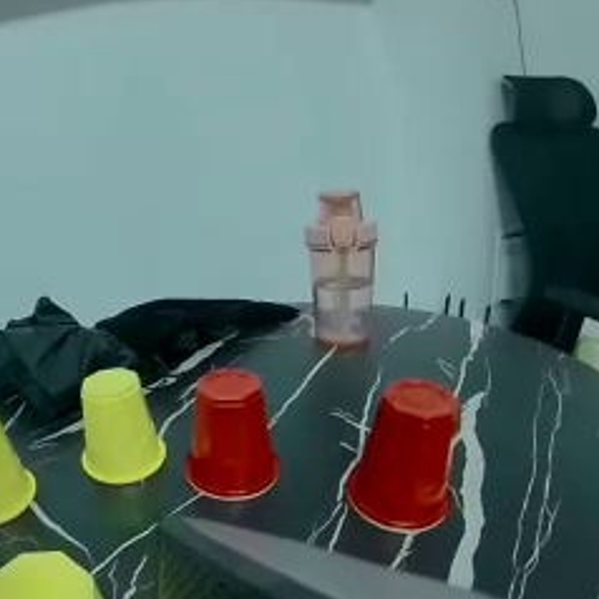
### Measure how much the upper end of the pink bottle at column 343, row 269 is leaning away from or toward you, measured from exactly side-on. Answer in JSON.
{"direction": "toward", "degrees": 21}

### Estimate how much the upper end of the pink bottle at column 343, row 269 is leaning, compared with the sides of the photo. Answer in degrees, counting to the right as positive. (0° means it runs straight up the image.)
0

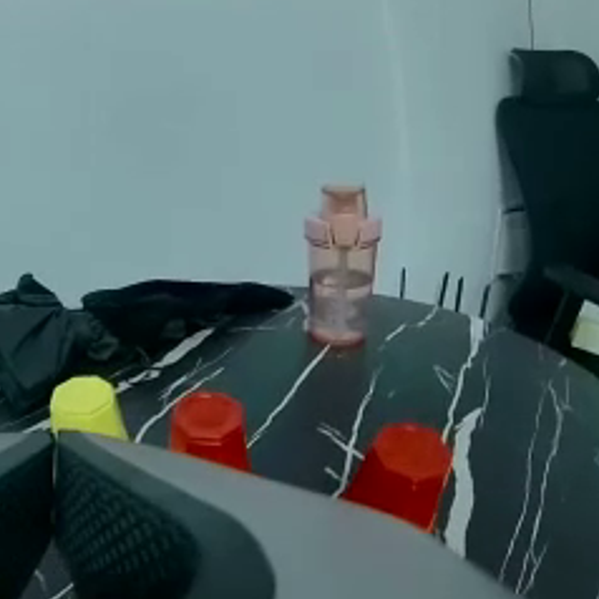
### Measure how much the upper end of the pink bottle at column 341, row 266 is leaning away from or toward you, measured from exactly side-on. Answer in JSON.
{"direction": "toward", "degrees": 26}

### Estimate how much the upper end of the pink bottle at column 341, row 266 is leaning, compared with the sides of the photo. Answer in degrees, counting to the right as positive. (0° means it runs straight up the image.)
3

